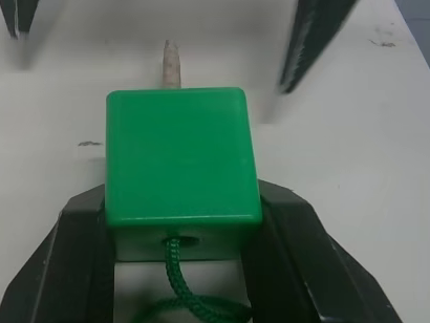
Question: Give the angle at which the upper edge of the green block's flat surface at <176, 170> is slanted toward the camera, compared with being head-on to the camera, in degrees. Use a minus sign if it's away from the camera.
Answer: -25

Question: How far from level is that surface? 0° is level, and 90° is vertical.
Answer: 4 degrees

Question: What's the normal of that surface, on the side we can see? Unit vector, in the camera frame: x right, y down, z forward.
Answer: [0.10, -0.44, -0.89]

